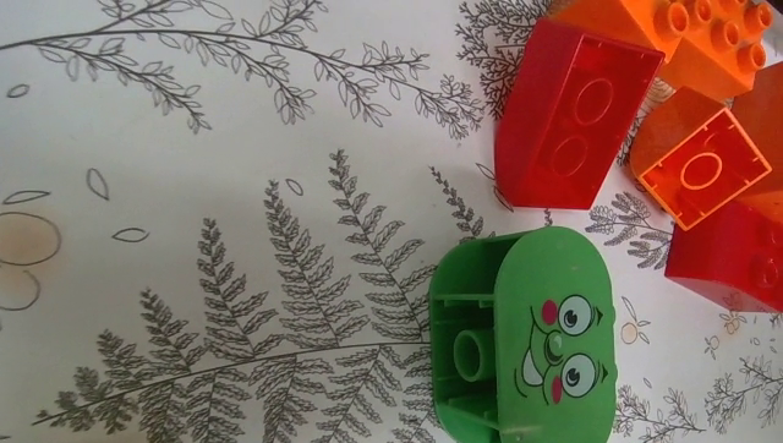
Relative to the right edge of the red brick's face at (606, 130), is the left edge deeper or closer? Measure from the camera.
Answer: Closer
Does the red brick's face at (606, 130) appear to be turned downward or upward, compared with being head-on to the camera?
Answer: Down
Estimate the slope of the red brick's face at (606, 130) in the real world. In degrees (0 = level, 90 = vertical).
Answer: 35 degrees
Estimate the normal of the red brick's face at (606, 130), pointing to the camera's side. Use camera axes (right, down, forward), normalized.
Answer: (0.33, 0.46, -0.82)
